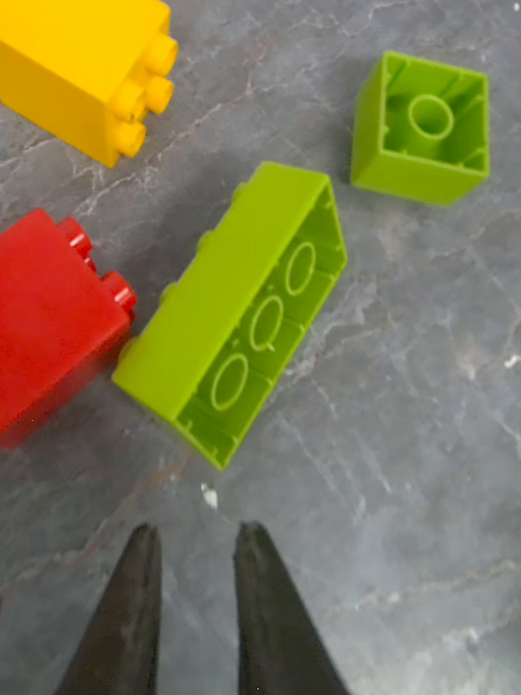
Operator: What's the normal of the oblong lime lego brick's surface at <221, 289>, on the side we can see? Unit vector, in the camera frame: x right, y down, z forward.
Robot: (-0.24, -0.47, -0.85)
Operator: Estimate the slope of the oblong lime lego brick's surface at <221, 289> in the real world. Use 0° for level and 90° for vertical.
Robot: 33 degrees.
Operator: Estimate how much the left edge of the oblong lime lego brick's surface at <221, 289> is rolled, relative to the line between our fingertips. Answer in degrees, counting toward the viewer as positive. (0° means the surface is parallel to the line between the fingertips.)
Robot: -20
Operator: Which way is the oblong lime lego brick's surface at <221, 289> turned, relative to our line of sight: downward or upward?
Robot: Up.
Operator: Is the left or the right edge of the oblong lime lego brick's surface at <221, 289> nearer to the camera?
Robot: Right.
